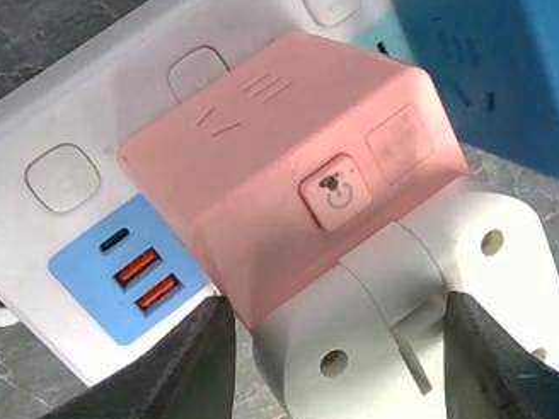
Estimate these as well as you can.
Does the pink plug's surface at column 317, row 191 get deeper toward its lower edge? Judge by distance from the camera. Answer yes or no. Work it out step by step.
Normal (right, down, forward): [0.32, 0.23, -0.92]
Result: yes
